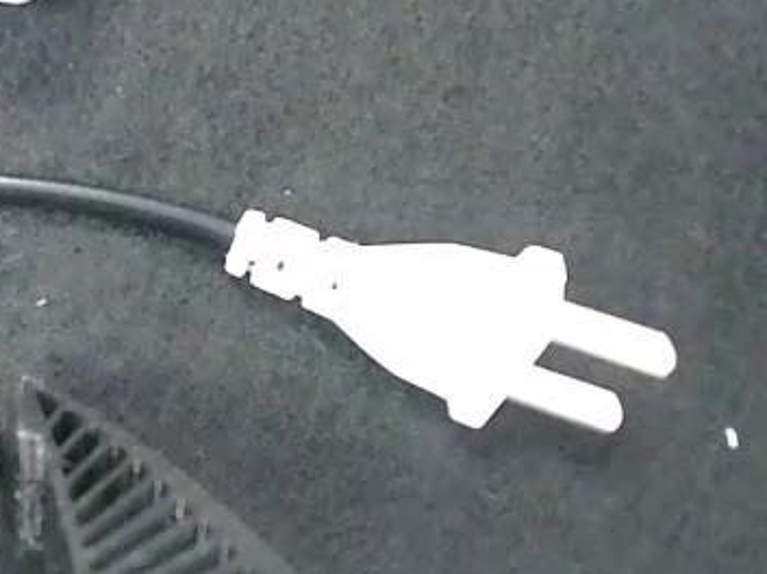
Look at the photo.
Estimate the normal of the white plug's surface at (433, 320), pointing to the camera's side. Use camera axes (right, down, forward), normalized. (0.23, 0.01, -0.97)
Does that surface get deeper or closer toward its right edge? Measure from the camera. Deeper
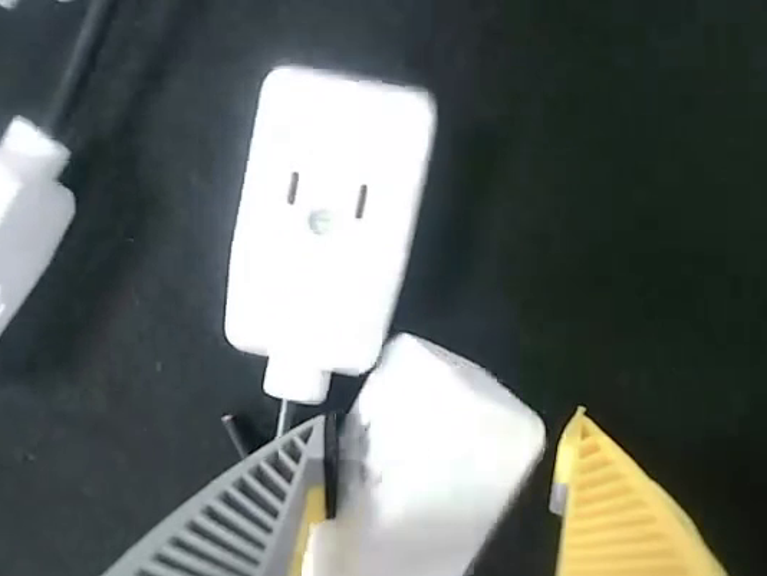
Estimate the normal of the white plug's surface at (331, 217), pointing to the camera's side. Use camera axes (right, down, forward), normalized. (-0.02, 0.07, -1.00)
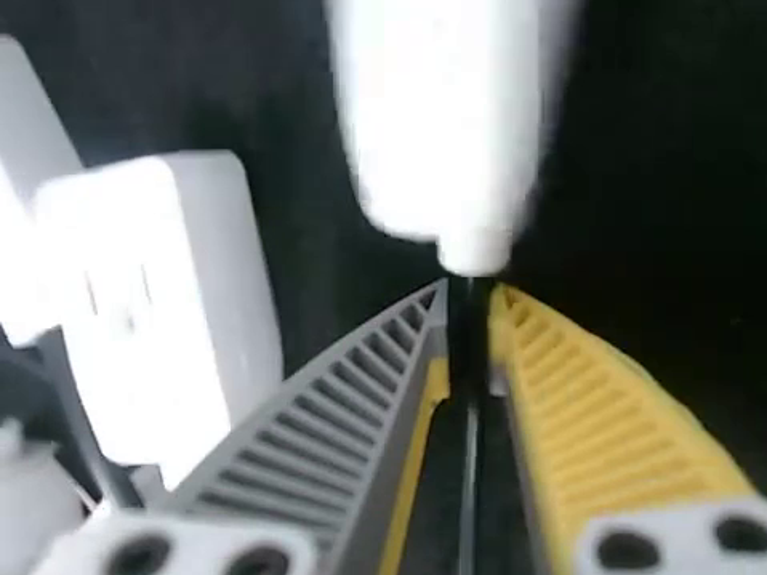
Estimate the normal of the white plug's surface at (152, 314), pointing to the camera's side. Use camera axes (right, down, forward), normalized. (-0.42, 0.31, -0.85)
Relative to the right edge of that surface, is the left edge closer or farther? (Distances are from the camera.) Farther
